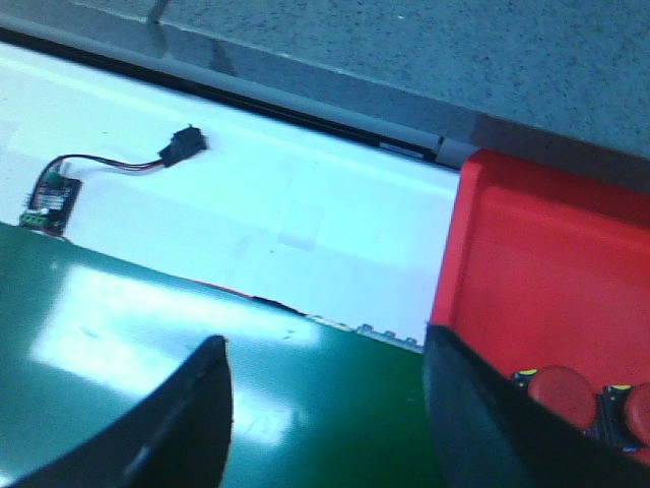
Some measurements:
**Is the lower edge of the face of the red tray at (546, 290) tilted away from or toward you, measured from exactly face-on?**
Toward.

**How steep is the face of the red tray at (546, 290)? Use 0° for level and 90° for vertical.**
1°.

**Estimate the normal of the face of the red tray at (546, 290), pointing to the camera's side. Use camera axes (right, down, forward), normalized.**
x=0.00, y=-0.35, z=-0.94

